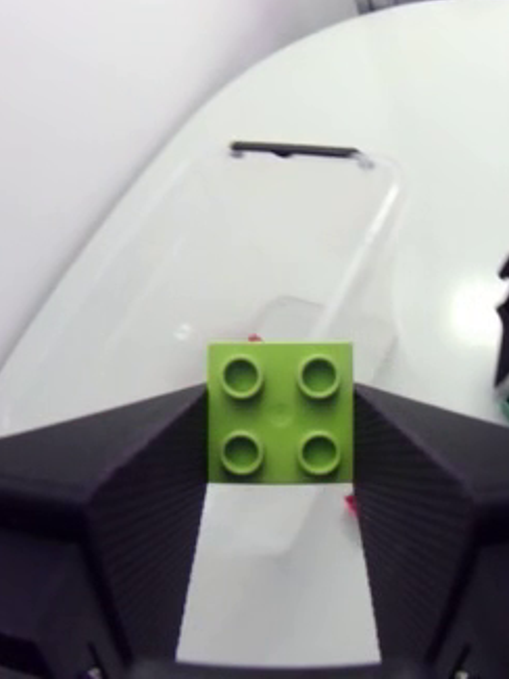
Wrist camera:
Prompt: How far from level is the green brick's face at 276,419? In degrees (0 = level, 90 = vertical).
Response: 27 deg

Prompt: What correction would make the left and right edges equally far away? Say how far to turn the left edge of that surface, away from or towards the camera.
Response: Turn it 1 deg towards the camera

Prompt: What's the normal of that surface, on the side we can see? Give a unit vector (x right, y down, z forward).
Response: (-0.06, -0.18, -0.98)

